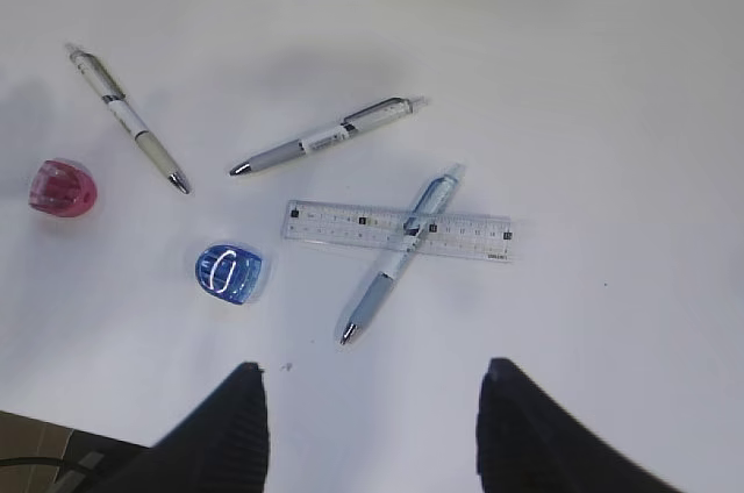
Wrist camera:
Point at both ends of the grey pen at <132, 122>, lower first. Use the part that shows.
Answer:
<187, 193> and <71, 41>
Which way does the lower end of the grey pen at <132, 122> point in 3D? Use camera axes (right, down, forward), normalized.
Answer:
[0.62, 0.77, -0.16]
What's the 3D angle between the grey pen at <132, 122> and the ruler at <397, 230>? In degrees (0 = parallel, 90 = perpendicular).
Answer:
43 degrees
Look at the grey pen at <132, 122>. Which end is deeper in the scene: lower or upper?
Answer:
upper
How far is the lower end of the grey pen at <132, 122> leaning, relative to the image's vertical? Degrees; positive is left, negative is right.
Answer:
-37
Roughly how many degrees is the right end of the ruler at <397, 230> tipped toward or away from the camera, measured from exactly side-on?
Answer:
6 degrees toward
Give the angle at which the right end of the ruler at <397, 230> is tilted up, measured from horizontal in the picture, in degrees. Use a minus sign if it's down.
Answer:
-7
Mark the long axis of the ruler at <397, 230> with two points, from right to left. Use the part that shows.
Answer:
<513, 244> and <283, 216>
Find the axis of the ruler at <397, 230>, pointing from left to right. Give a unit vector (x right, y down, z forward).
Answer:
[0.98, 0.12, -0.15]
